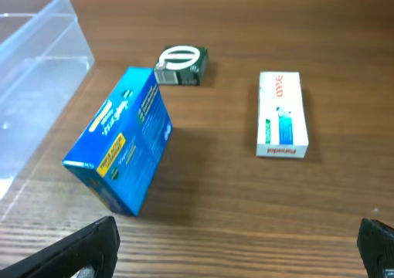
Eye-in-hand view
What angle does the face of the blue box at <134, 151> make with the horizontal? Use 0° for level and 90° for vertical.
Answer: 89°
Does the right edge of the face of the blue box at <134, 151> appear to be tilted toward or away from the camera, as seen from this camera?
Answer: away from the camera
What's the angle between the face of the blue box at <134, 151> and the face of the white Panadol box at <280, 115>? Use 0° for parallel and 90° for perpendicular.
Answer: 89°
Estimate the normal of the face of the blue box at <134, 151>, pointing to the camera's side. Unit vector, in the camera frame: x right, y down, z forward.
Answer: [0.96, 0.09, -0.28]
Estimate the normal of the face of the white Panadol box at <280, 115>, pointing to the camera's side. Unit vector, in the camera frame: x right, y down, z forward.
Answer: [-0.14, -0.63, -0.77]
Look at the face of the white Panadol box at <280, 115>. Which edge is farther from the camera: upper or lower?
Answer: the upper edge
